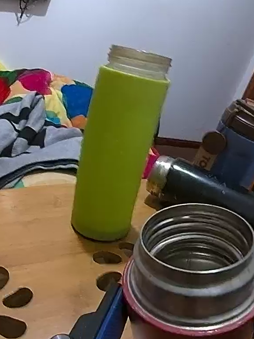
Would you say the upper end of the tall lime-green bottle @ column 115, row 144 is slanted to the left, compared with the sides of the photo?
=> no
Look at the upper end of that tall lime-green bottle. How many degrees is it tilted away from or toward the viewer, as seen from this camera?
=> 24° toward
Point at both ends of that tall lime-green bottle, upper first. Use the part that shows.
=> column 142, row 50 and column 96, row 240
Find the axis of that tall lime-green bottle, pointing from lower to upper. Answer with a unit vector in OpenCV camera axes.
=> [0.22, -0.88, -0.43]
